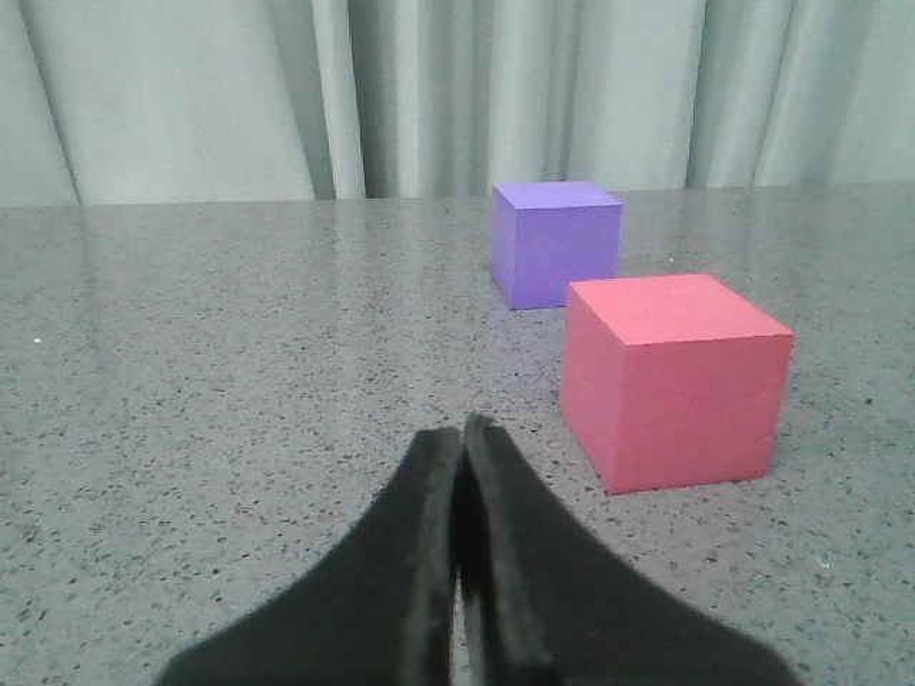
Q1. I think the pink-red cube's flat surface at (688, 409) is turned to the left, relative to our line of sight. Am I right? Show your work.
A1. Normal (right, down, forward): x=0.16, y=0.43, z=-0.89
Result: No.

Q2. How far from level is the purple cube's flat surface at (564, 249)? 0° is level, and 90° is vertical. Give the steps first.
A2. Normal (right, down, forward): x=0.16, y=0.45, z=-0.88
Up: x=0.00, y=-0.90, z=-0.44
Result: 89 degrees.

